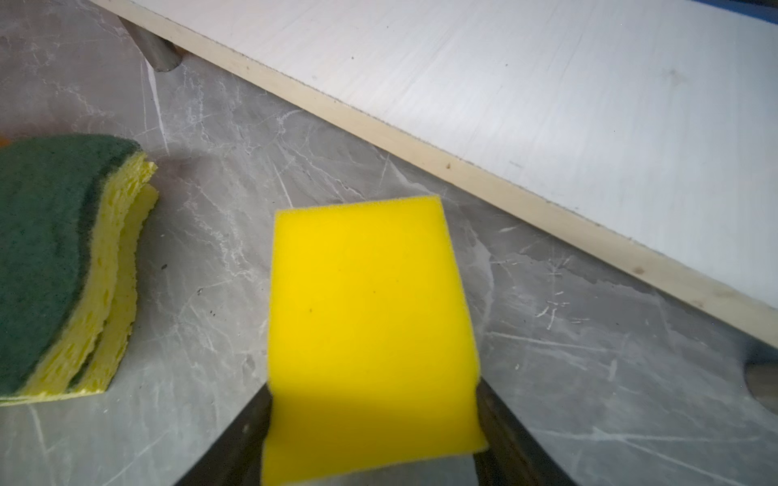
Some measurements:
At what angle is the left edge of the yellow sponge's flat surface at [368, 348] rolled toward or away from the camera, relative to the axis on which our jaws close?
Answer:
toward the camera by 1 degree
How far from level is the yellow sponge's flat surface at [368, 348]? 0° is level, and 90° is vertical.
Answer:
0 degrees
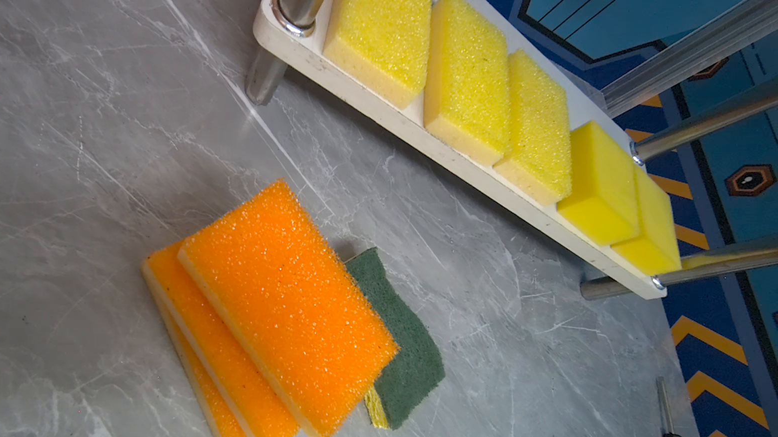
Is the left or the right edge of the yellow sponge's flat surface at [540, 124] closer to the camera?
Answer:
the left edge
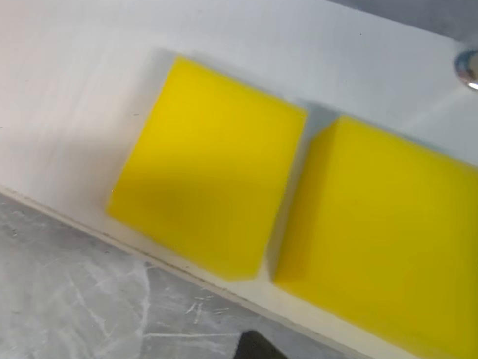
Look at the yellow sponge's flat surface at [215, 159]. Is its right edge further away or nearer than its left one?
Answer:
further away
